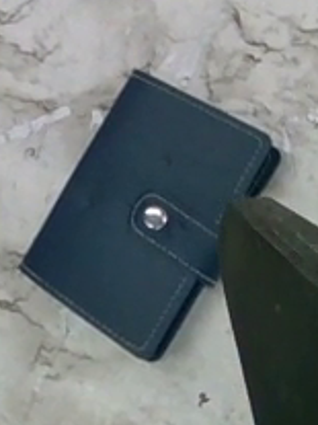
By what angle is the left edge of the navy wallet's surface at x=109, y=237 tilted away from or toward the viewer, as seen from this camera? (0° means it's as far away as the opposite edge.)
Away by 26°
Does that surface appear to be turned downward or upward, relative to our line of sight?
Up
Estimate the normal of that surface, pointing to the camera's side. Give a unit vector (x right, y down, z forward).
x=-0.39, y=-0.18, z=-0.90
